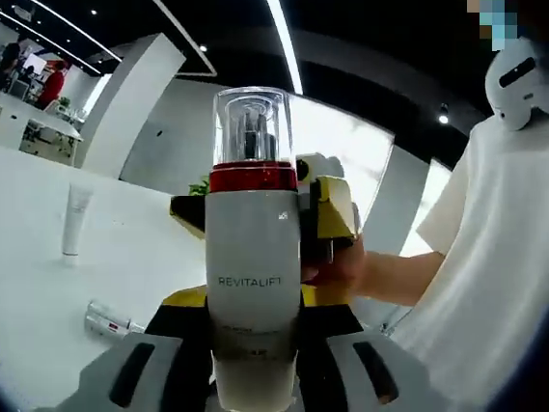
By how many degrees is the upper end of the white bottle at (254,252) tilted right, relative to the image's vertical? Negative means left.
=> -2
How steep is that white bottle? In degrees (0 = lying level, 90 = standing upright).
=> 59 degrees
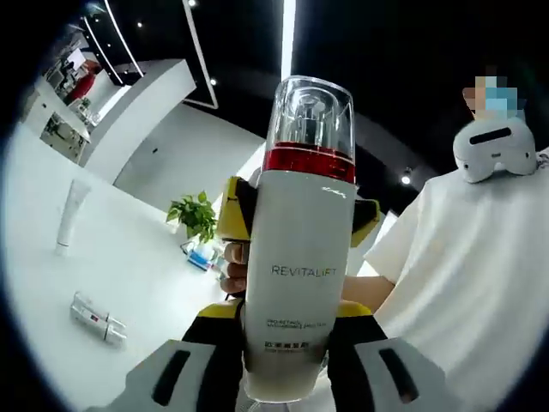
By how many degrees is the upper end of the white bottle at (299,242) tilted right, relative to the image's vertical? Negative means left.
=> 6
